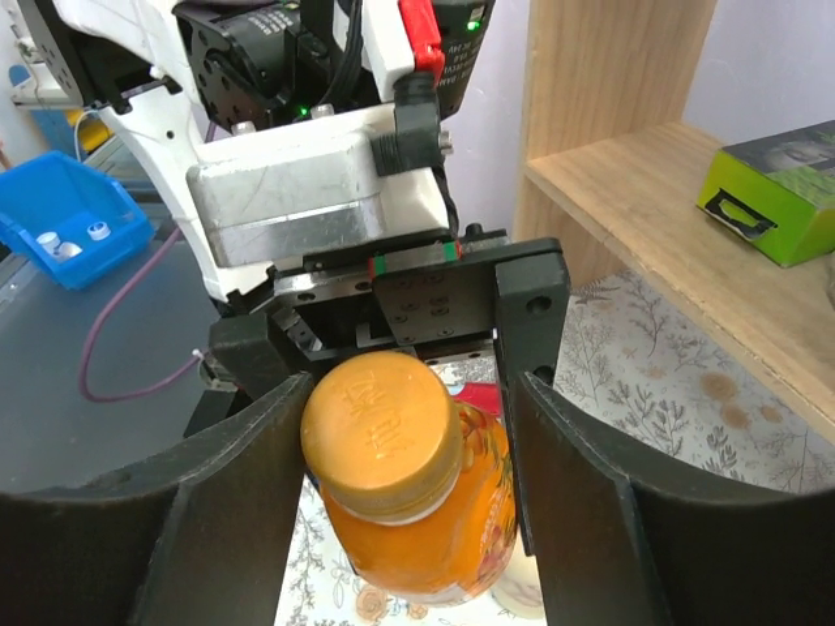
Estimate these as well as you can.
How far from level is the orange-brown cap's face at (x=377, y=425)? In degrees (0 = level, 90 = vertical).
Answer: 13 deg.
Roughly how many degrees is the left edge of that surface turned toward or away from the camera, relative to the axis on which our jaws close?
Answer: Away by 11 deg.
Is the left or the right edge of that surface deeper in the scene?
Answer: Left.
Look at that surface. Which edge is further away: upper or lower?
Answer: Upper.
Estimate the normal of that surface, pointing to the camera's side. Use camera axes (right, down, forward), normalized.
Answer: x=-0.19, y=-0.54, z=-0.82
